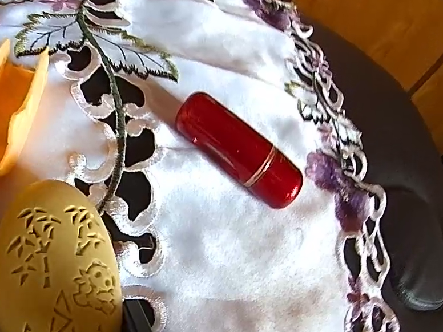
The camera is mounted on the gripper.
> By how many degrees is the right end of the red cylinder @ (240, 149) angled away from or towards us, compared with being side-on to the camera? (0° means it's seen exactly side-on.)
away by 1 degree
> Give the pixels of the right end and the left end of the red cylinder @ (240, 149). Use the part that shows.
(294, 199) and (182, 103)
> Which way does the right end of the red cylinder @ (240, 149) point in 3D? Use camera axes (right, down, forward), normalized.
(0.77, 0.63, 0.01)
